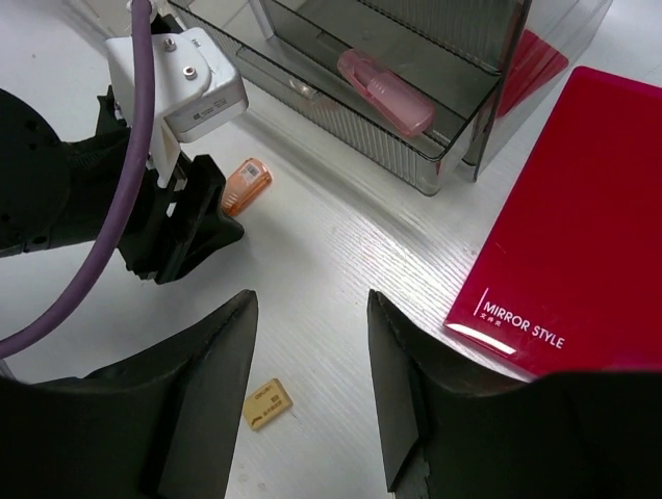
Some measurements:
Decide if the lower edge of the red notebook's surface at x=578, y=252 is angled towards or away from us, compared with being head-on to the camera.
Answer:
Towards
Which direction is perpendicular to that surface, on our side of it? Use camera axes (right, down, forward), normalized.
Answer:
(-0.16, -0.35, -0.92)
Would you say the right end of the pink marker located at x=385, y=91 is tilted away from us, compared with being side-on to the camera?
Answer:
No
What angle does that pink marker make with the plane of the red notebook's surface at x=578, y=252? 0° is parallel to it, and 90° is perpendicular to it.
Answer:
2°
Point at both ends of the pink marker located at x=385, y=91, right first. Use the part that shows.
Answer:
x=426, y=128 and x=342, y=53
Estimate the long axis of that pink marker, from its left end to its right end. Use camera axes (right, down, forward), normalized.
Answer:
(0.57, 0.71, -0.40)
